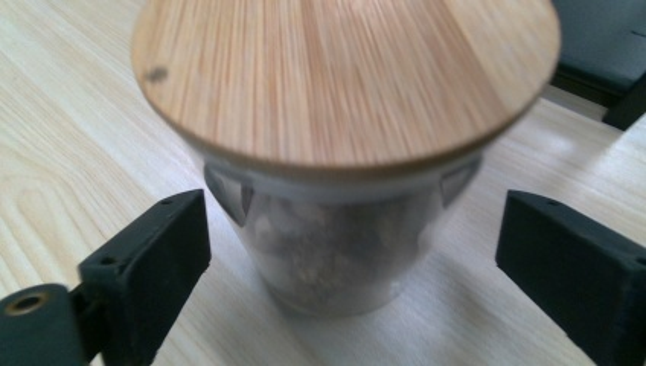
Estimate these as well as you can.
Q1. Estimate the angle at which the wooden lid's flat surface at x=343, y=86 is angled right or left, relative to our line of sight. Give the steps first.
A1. Normal (right, down, forward): x=-0.04, y=-0.53, z=-0.85
Result: 0 deg

